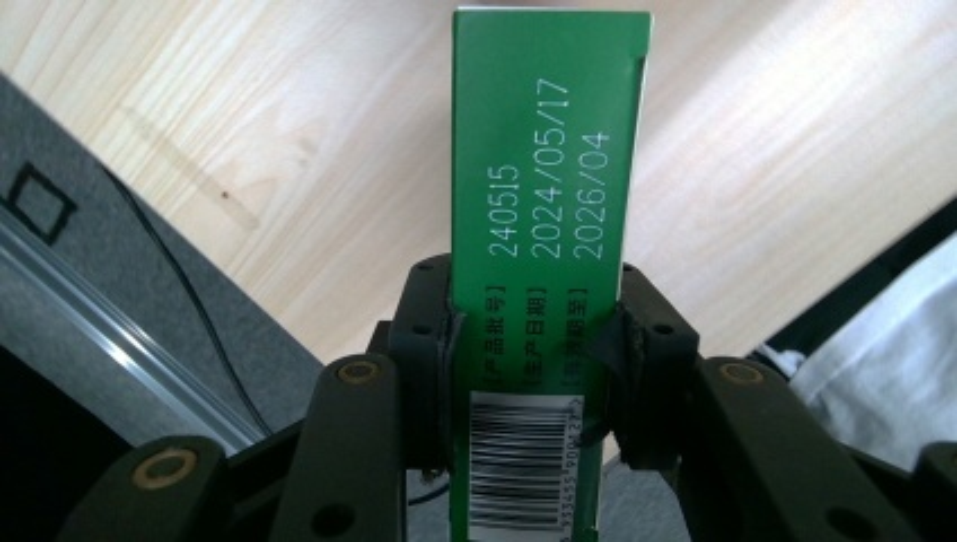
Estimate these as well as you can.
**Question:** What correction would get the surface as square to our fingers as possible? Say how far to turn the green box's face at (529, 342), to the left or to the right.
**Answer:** 0 degrees

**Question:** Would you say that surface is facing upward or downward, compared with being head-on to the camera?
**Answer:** Down

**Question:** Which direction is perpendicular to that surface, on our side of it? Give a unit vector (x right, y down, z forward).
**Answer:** [0.00, 0.23, -0.97]

